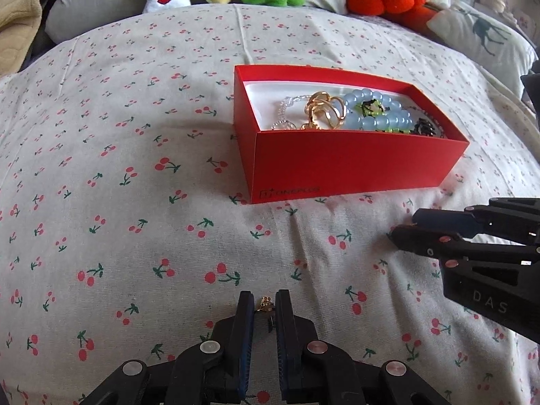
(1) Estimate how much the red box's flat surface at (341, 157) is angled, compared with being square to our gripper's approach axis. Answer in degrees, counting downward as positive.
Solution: 41
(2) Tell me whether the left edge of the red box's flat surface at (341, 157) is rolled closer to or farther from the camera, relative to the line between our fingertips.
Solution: Closer.
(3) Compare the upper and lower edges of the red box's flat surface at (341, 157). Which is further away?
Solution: Lower.
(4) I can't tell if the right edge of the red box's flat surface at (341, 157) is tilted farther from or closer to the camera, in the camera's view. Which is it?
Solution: Farther.
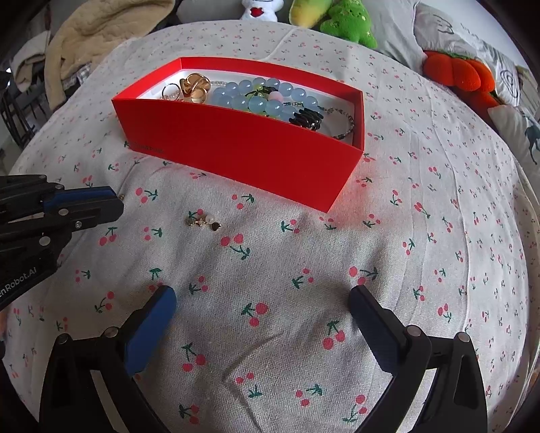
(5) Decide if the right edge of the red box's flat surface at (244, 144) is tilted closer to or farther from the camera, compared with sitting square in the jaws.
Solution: Closer.
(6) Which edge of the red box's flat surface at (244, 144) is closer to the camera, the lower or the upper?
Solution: Upper.
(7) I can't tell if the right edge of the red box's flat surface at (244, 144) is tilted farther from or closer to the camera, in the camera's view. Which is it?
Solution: Closer.
